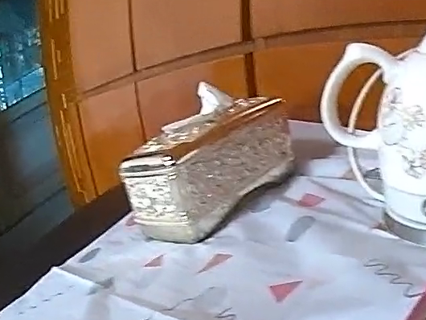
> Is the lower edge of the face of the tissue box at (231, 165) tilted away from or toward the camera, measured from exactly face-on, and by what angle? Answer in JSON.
{"direction": "away", "degrees": 1}
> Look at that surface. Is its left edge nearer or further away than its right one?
nearer
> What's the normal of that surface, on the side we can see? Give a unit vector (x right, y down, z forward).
x=0.59, y=0.01, z=-0.81
